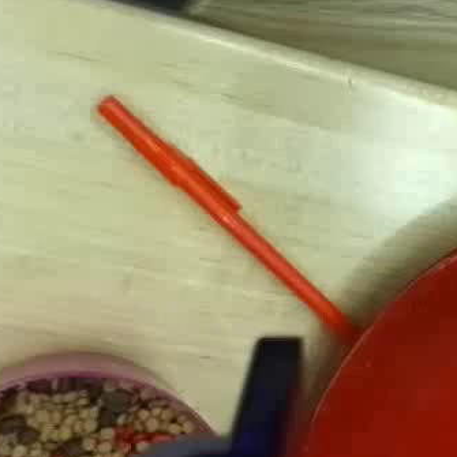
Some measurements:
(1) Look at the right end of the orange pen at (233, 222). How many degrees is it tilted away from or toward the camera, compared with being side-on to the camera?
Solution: 17 degrees away
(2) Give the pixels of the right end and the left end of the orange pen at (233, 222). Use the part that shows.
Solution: (356, 340) and (103, 98)
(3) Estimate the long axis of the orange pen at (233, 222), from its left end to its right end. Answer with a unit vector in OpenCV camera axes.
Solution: [0.69, 0.66, 0.29]
